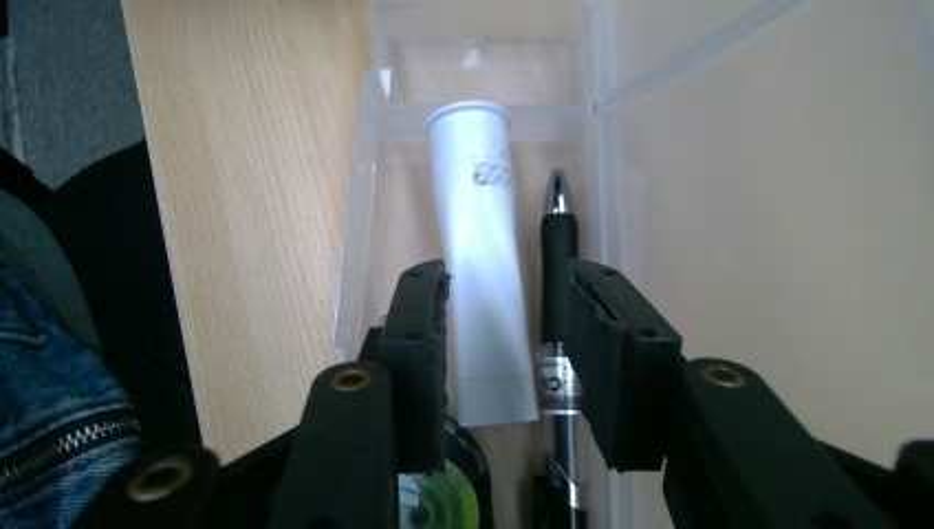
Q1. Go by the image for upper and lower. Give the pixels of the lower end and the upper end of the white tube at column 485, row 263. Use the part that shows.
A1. column 503, row 423 and column 467, row 102

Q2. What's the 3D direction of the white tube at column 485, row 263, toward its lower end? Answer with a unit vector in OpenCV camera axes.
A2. (0.11, 0.99, -0.10)

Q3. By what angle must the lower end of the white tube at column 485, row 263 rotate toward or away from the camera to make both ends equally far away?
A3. Turn it 7 deg away from the camera.

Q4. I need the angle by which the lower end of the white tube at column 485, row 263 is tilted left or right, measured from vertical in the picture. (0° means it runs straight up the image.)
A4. 6 deg right.

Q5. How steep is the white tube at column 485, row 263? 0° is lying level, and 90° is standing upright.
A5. 9 deg.

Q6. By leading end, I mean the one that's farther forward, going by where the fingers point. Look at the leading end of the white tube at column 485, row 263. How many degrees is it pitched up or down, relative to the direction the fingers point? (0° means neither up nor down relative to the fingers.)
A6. 67 deg up.

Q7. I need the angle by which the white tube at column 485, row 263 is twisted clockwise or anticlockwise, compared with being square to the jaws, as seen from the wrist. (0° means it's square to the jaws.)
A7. 7 deg anticlockwise.

